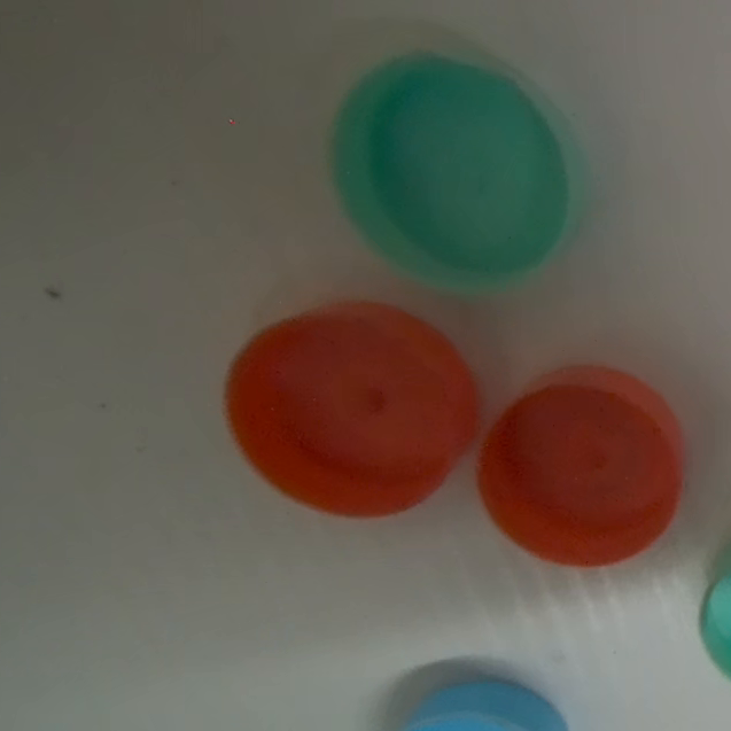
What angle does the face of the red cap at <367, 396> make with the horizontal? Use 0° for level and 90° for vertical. 0 degrees
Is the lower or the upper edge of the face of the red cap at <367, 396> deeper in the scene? The lower edge
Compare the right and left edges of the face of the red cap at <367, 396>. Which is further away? The left edge
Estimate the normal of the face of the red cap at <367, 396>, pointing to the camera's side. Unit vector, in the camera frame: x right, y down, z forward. [-0.42, 0.34, -0.84]
